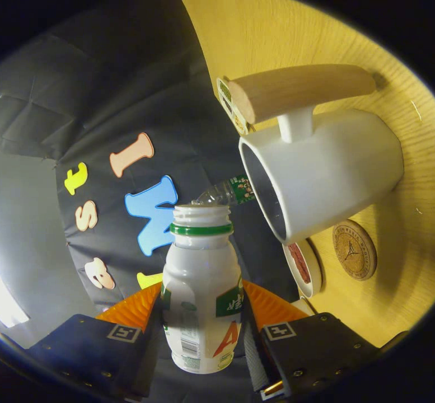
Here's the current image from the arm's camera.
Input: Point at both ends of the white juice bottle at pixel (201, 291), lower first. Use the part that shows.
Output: (201, 373) and (203, 205)
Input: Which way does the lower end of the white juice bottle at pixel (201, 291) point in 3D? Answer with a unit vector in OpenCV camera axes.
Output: [0.00, 0.99, -0.15]
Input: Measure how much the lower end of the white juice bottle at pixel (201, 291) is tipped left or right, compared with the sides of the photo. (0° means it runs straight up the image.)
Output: Left by 1°.
